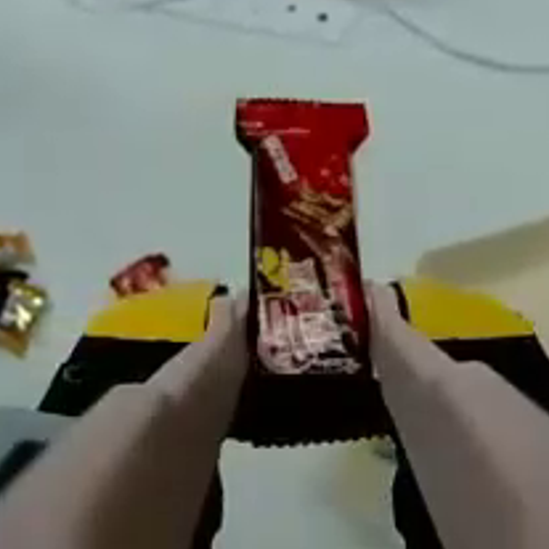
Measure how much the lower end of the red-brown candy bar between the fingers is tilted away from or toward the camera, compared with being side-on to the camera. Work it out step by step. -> Ends: lower (319, 443); upper (296, 96)
Axis, upper to lower (right, down, forward): x=0.02, y=0.92, z=-0.38
Result: Toward the camera by 25°.
